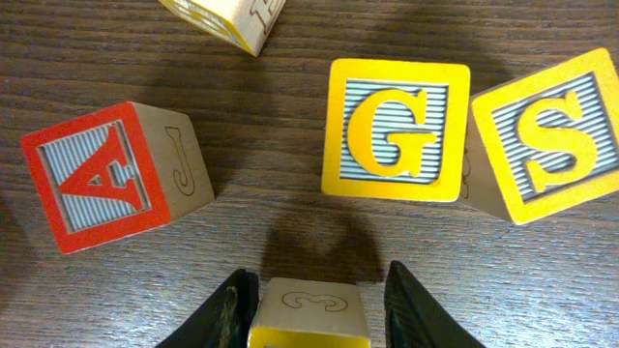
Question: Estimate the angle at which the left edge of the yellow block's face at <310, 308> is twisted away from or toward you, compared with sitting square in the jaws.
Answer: 4° toward.

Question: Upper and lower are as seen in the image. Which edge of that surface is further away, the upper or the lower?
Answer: Upper.

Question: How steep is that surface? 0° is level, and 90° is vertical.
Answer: 86°.

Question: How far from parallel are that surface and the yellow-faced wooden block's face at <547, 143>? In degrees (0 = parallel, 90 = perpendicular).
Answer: 86°.

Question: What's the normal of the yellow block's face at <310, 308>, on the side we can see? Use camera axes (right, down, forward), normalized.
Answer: x=0.08, y=-0.99, z=-0.15

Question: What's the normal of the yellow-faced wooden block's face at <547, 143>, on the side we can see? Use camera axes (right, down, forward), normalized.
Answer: x=-0.06, y=0.07, z=-1.00

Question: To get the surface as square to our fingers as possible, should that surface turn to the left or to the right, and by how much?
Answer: Turn it 4° right.

